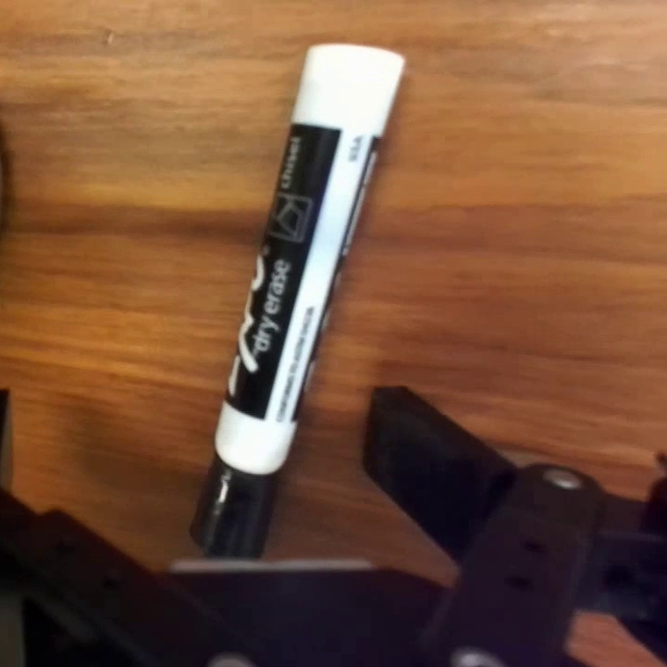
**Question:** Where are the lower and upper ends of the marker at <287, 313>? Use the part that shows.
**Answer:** <219, 559> and <361, 46>

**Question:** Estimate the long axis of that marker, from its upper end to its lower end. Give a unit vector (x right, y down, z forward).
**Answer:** x=-0.26, y=0.94, z=0.22

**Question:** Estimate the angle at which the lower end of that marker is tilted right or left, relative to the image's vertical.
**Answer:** 16 deg left

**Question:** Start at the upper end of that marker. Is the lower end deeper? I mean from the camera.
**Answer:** yes

